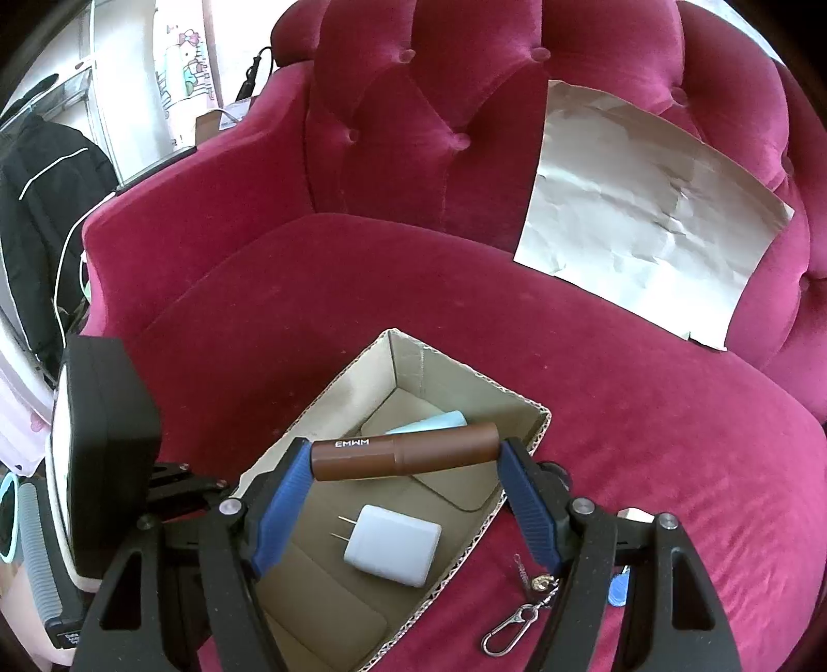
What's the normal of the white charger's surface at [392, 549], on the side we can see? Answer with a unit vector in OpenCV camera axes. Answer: [-0.05, -0.67, -0.74]
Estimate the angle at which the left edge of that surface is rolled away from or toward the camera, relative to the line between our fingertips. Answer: 4 degrees away
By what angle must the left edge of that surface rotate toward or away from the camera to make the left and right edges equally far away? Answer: turn it 6 degrees toward the camera
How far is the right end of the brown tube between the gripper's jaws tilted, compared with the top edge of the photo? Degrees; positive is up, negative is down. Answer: 6
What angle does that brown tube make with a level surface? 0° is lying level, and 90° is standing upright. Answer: 2 degrees
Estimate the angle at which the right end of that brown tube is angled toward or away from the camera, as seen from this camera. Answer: 1 degree away
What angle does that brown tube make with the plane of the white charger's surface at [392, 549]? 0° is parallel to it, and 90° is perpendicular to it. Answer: 3 degrees
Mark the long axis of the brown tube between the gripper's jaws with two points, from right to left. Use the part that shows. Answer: [499, 442] and [311, 461]
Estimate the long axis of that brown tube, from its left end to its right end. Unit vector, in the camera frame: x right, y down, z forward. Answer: [0.99, -0.09, 0.07]
